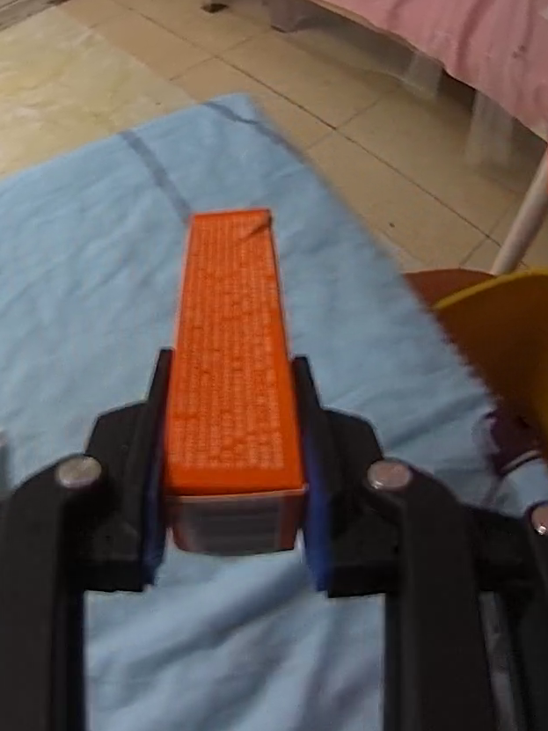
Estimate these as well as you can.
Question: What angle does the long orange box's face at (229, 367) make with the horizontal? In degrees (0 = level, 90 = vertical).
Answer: 19°

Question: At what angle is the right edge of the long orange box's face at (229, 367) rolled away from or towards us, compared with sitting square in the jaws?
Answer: 5° towards us

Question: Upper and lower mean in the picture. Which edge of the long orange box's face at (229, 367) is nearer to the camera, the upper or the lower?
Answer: the lower edge

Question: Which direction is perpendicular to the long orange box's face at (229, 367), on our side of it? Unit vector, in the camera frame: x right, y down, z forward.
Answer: x=-0.02, y=-0.70, z=-0.72

